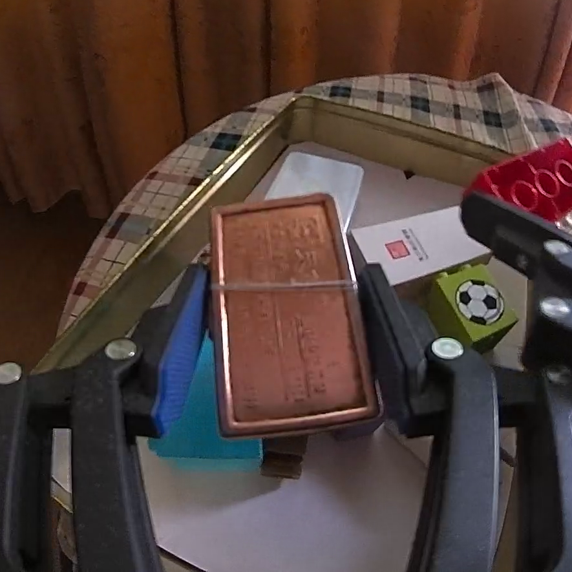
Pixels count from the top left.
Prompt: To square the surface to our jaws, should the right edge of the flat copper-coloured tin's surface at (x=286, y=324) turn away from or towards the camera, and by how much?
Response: Turn it 5° away from the camera.

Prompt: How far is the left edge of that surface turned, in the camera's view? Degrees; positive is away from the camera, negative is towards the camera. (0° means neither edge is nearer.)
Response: 4

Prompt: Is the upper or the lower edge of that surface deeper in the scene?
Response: The upper edge.

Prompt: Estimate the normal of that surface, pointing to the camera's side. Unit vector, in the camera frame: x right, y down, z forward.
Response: [-0.06, -0.42, -0.90]

